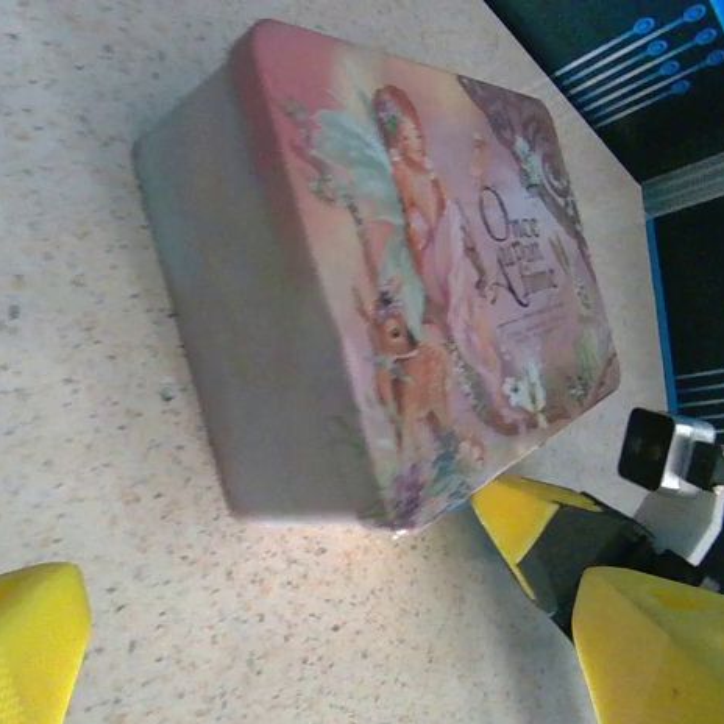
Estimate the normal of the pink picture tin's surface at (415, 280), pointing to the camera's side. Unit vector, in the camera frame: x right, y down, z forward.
(0.74, -0.19, -0.65)

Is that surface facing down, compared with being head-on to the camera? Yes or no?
no

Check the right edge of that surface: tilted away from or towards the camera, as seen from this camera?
away

